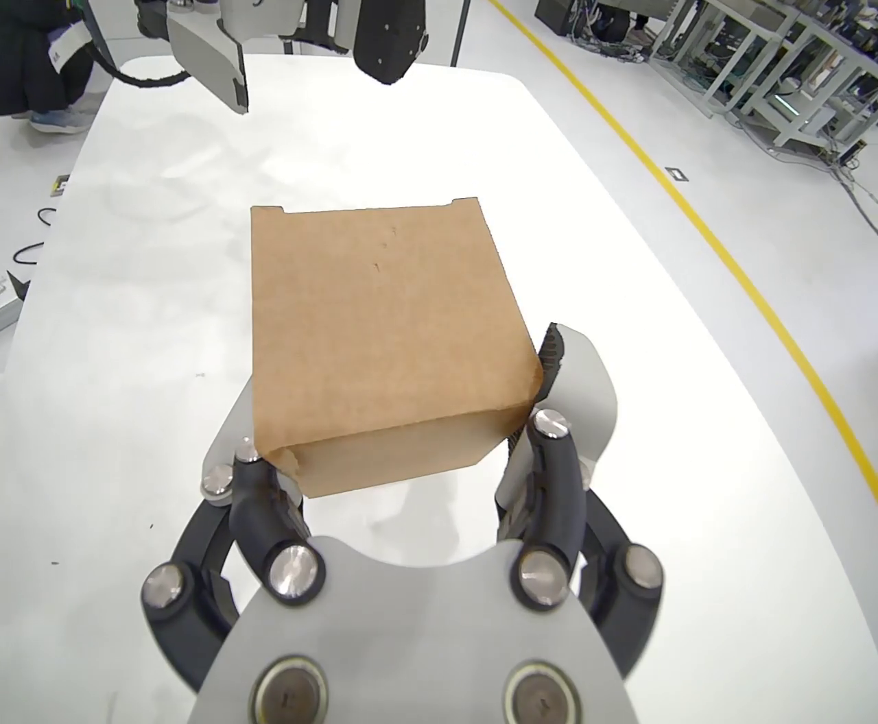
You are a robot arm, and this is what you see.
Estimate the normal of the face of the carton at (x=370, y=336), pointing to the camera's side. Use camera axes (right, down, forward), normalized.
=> [0.17, -0.38, -0.91]
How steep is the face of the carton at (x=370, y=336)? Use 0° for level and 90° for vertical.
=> 4 degrees.
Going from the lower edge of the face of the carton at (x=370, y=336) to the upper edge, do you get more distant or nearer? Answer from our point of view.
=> More distant.
